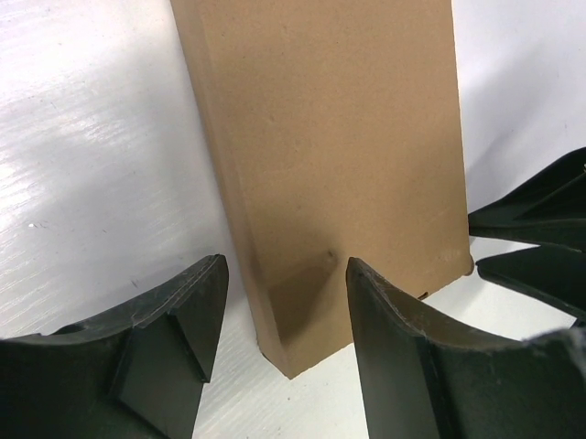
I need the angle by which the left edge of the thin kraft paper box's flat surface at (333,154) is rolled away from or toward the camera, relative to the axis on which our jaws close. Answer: 30° toward the camera
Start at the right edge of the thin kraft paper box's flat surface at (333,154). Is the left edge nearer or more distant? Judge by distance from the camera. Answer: Nearer
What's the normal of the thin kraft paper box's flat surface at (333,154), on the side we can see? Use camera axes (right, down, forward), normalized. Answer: x=0.49, y=0.14, z=-0.86
